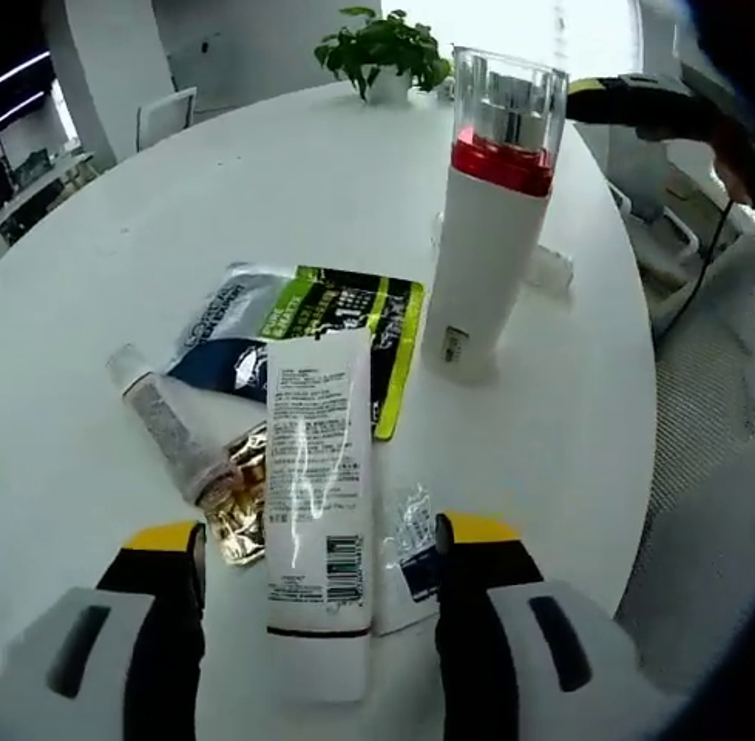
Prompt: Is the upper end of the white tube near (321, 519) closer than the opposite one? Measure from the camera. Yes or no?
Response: no

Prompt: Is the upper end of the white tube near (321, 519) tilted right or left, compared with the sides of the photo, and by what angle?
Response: 0 degrees

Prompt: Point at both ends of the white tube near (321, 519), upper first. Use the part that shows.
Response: (320, 329) and (319, 701)

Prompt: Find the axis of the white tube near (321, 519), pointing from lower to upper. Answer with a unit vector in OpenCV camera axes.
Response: [-0.11, -0.79, 0.60]

